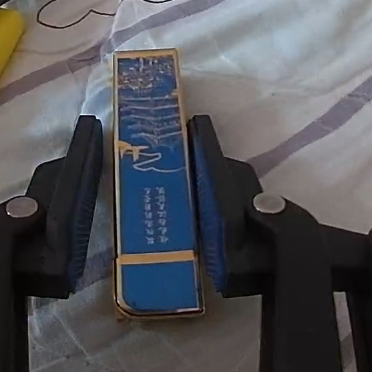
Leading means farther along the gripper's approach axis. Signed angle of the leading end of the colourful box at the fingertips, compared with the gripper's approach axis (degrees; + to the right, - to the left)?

-1

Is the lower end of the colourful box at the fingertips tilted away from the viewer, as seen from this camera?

no

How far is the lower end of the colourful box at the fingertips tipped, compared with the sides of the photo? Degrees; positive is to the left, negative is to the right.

-2

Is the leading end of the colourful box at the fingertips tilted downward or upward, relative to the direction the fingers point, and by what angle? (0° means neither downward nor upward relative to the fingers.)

up by 28 degrees

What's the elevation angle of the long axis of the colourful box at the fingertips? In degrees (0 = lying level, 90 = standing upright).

3 degrees

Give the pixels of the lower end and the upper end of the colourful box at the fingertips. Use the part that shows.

(157, 317) and (147, 50)

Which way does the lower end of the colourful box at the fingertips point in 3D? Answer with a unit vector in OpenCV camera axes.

x=0.08, y=0.91, z=-0.41

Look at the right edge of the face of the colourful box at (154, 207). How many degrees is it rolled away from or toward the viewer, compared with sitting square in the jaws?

toward by 1 degree

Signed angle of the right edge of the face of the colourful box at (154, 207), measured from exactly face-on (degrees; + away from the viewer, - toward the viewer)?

0

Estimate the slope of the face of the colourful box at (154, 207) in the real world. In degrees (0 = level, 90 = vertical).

3 degrees

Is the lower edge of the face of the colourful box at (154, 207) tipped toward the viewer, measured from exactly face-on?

yes

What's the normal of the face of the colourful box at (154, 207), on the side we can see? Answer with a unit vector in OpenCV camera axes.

x=0.07, y=-0.42, z=-0.91

